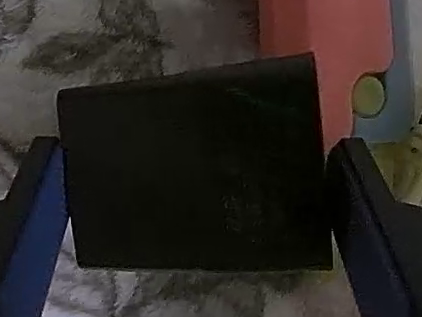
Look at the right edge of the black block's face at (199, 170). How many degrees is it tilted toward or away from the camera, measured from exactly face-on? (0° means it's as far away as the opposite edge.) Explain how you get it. Normal (right, down, forward): x=-0.21, y=0.16, z=-0.96
Result: 13 deg toward the camera
